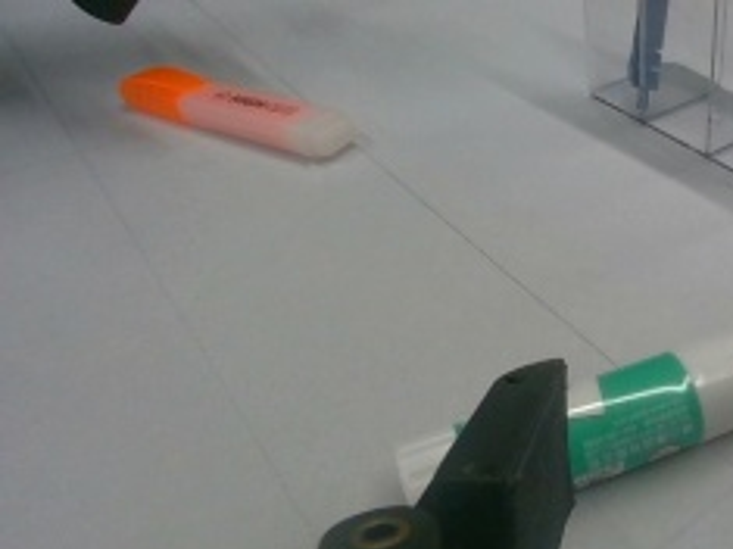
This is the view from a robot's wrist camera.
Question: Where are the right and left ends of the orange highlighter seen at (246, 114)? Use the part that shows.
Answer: (352, 142) and (120, 80)

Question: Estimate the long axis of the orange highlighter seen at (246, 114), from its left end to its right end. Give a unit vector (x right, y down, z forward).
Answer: x=0.73, y=0.24, z=-0.64

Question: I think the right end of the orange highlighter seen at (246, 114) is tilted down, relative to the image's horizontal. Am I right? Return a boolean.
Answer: true

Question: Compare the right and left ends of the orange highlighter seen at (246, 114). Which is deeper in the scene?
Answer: left

